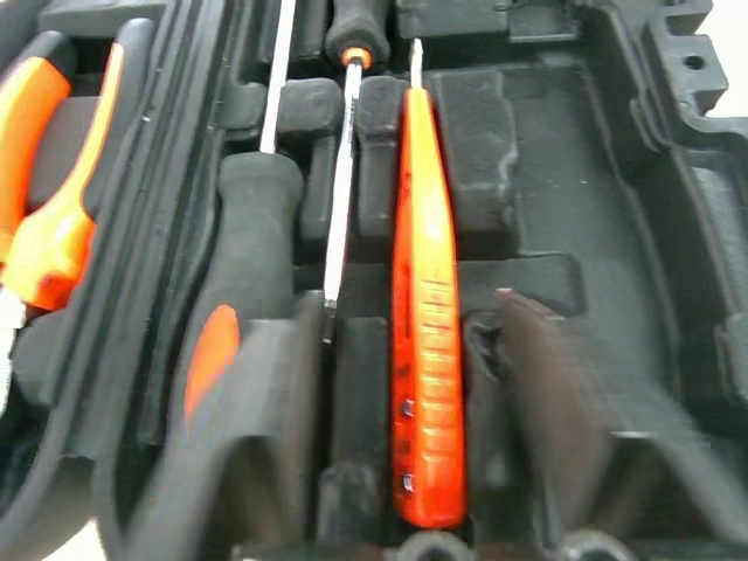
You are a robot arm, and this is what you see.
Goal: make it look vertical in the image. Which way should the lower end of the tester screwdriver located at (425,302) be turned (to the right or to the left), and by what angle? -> turn it 1 degree left
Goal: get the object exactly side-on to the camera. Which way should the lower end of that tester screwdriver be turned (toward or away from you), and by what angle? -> turn it 25 degrees away from me
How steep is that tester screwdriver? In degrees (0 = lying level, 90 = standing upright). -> 2 degrees
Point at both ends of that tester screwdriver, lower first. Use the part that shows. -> (428,528) and (421,84)
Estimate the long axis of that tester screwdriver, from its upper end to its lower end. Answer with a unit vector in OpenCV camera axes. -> [-0.03, 0.92, -0.38]
